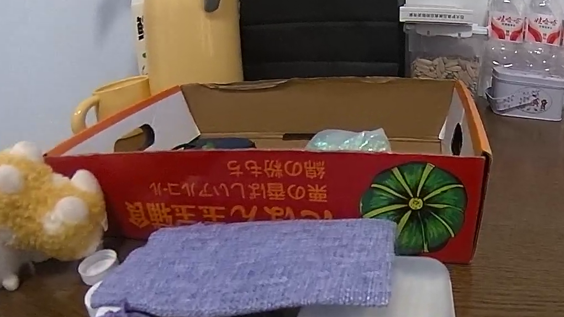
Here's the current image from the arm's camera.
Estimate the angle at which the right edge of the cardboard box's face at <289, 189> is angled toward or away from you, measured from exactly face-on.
19 degrees toward me
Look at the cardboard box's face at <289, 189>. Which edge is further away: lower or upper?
The lower edge
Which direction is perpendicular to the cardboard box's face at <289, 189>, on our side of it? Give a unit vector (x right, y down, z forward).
(-0.31, 0.41, -0.86)
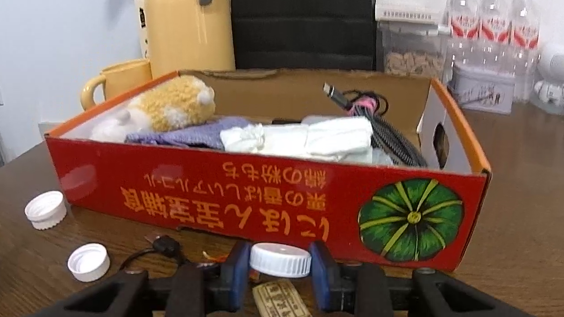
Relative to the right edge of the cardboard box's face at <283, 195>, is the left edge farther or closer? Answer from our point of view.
Farther
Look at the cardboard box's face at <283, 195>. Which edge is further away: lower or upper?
The lower edge
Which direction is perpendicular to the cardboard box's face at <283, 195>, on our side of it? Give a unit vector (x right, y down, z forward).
(-0.28, 0.47, -0.84)
